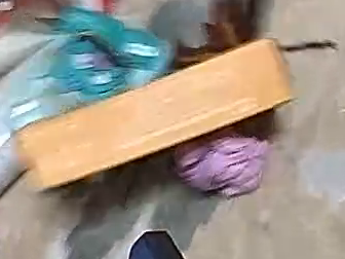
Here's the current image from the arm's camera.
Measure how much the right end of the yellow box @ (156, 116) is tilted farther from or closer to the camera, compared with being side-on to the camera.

0 deg

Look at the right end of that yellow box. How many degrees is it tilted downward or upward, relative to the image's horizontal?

21 deg up

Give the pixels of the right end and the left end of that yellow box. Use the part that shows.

(287, 65) and (23, 164)

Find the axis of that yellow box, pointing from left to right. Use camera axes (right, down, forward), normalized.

[0.94, -0.34, 0.01]

